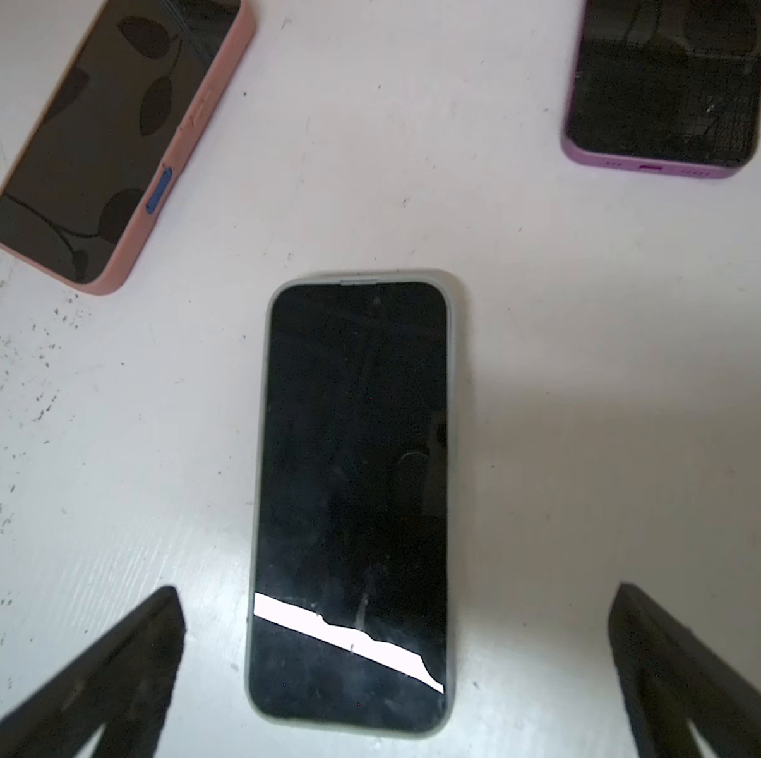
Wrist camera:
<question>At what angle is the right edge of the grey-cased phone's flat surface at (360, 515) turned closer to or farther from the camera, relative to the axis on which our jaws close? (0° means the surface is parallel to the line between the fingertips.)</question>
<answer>8° closer to the camera</answer>
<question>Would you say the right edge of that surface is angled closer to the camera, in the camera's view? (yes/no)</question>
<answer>Yes</answer>
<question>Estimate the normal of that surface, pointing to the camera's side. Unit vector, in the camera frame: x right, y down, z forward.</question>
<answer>x=-0.17, y=-0.13, z=-0.98</answer>
